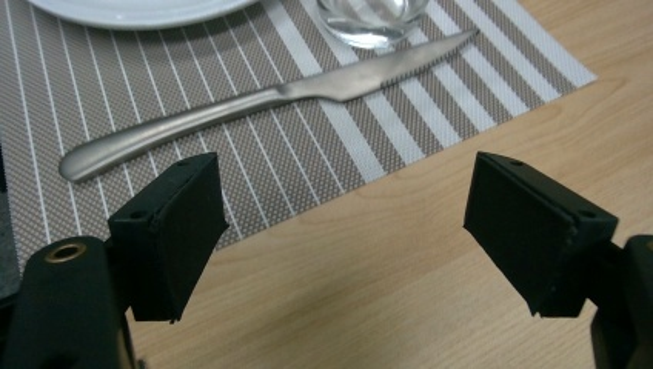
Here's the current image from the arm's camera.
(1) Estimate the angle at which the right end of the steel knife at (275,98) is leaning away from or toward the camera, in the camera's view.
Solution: 8 degrees away from the camera.
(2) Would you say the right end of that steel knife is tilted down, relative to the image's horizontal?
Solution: Nope.
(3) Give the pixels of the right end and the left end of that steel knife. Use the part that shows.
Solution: (478,43) and (54,161)
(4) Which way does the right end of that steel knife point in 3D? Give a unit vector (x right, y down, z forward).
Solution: x=0.94, y=-0.31, z=0.16
